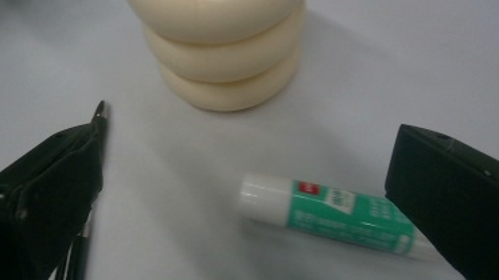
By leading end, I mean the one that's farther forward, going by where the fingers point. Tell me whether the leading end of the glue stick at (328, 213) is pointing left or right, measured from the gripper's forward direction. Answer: left
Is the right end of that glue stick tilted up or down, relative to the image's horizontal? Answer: down
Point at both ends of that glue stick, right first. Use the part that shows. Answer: (441, 242) and (241, 191)
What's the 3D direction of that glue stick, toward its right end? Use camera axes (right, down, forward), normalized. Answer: x=0.97, y=0.19, z=-0.15
